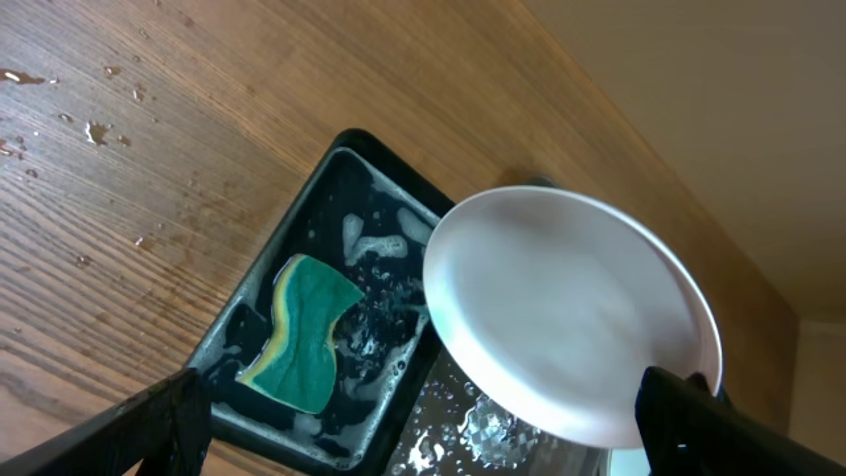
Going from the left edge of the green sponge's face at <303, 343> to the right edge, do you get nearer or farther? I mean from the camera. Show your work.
Normal (right, down, forward): (0.49, -0.08, -0.87)
Result: farther
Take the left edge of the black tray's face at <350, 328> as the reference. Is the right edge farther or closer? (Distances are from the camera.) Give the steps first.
Normal (right, down, forward): (0.51, -0.10, -0.85)
Result: farther
